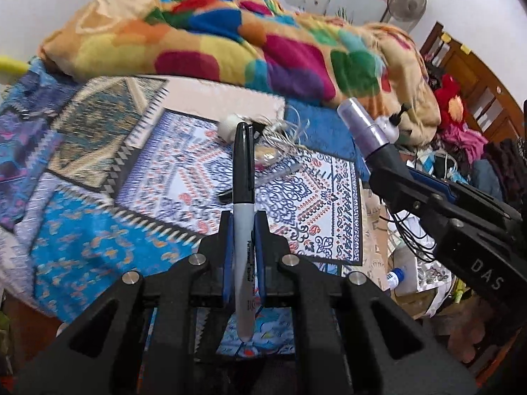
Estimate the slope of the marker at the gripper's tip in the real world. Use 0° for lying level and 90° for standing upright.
18°.

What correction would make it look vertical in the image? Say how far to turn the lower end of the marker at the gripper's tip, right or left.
0°.

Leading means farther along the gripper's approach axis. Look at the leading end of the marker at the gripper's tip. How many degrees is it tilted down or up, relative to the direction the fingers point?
59° up.

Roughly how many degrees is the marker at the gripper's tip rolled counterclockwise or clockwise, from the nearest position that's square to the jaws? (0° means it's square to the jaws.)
1° counterclockwise.

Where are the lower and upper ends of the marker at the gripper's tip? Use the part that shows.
244,341 and 243,122

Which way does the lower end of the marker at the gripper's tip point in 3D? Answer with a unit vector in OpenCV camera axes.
x=0.02, y=0.99, z=-0.12

